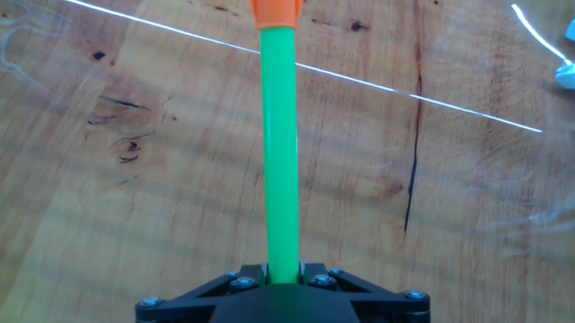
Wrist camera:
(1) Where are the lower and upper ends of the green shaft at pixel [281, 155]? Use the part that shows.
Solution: [286, 283] and [276, 28]
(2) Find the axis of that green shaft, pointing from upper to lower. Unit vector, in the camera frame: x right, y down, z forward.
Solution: [0.04, 0.99, 0.10]
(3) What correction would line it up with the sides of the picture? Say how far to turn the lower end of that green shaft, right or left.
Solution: turn it 2 deg left
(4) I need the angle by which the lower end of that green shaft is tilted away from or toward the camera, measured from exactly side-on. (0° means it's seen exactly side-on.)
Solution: 6 deg away from the camera
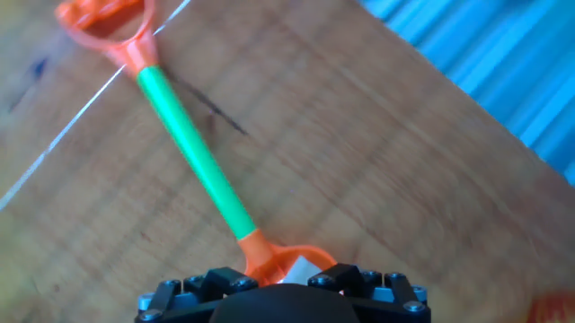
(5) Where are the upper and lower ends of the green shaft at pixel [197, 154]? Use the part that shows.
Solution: [144, 69] and [247, 235]
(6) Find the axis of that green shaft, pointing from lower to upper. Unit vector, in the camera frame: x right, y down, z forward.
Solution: [-0.53, -0.85, 0.03]
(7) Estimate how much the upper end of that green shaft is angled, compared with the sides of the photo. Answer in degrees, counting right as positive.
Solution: -32
